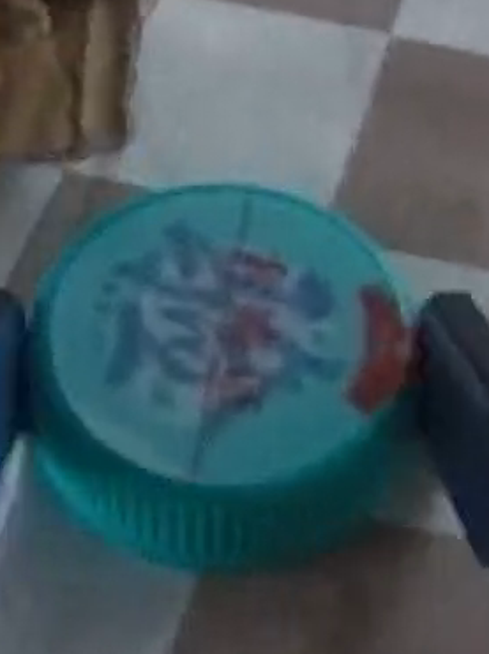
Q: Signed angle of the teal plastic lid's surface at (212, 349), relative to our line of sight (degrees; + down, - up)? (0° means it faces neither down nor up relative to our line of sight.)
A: -29
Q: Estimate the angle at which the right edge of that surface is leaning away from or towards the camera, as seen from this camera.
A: 2 degrees away
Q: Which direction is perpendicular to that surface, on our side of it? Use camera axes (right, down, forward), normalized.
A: (0.04, -0.50, -0.86)
